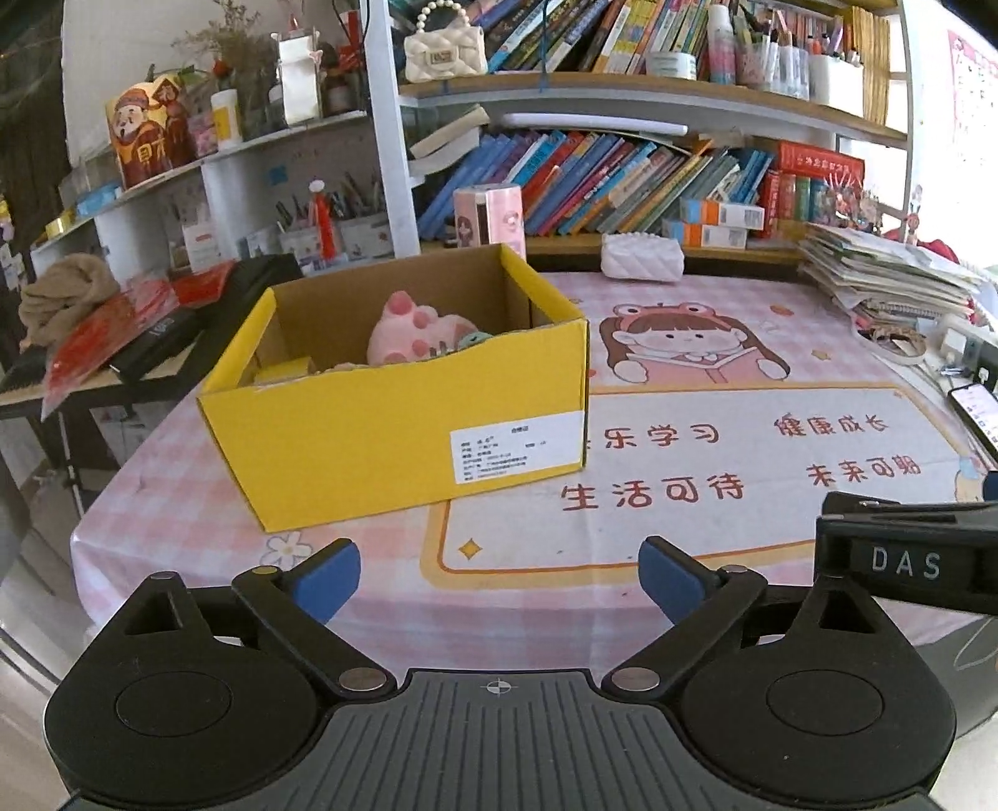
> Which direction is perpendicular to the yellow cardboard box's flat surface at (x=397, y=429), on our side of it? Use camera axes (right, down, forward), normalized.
x=0.23, y=0.53, z=-0.82
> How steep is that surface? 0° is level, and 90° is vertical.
90 deg
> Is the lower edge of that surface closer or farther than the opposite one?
farther
